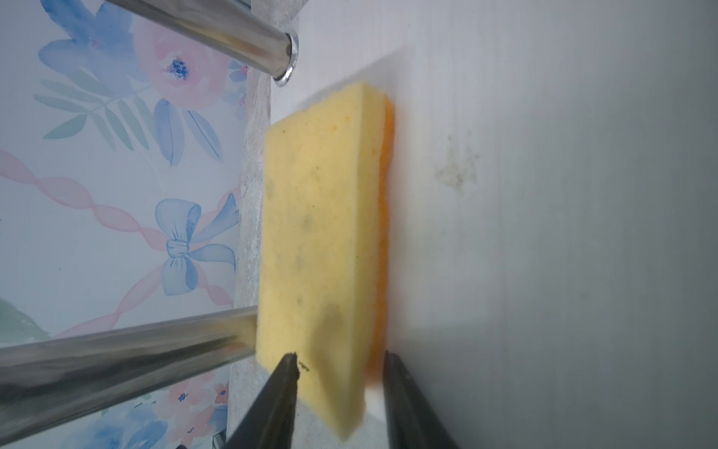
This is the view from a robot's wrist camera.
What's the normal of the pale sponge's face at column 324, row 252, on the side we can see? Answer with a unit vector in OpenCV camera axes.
x=-0.65, y=-0.06, z=-0.76
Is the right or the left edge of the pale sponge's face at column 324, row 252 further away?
the left edge
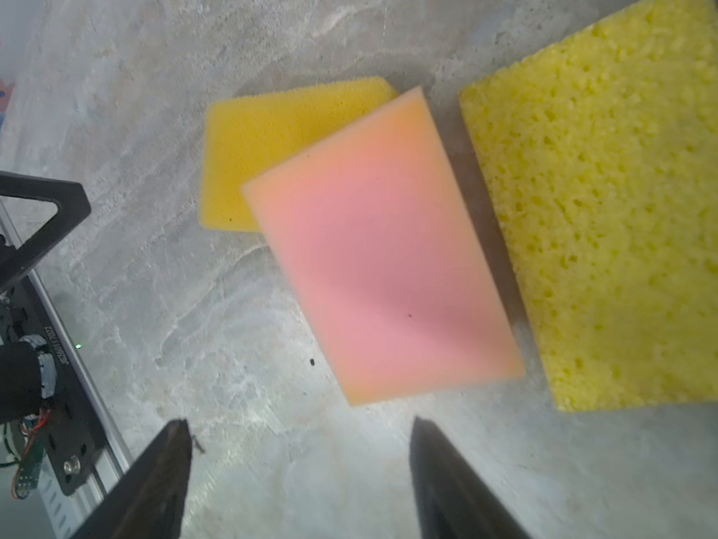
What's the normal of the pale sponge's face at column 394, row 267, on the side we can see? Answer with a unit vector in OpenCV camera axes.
x=-0.15, y=0.44, z=-0.89
